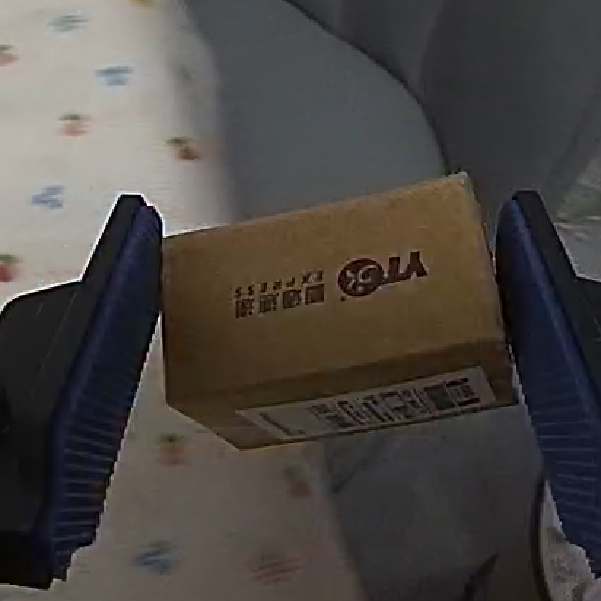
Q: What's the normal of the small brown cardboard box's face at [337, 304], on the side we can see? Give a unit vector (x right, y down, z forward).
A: (-0.32, -0.25, -0.92)
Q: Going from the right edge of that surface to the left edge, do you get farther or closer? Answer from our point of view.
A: farther
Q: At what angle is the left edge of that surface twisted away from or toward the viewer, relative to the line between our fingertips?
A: 18 degrees away
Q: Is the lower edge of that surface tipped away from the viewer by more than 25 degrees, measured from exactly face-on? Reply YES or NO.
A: NO
